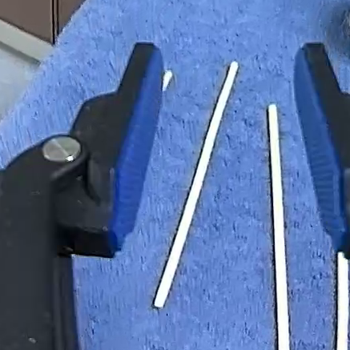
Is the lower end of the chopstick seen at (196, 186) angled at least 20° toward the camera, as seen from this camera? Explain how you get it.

Ends: lower (157, 308); upper (233, 61)
Axis, upper to lower (right, down, forward): x=-0.28, y=0.85, z=-0.45
Result: yep

